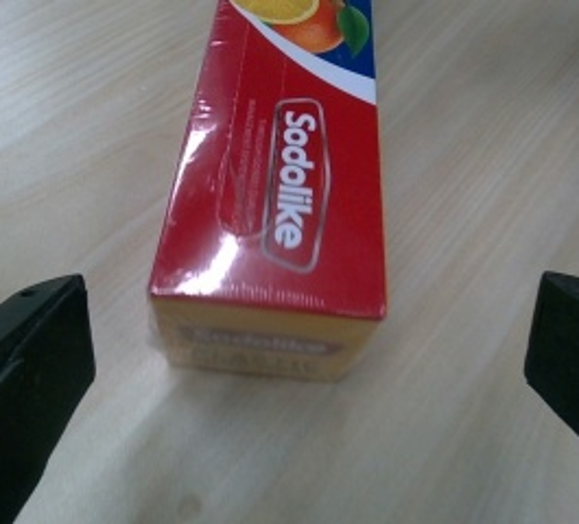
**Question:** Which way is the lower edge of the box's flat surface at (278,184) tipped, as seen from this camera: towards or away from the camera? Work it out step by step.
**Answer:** Normal (right, down, forward): (0.14, -0.46, -0.88)
Result: Towards.

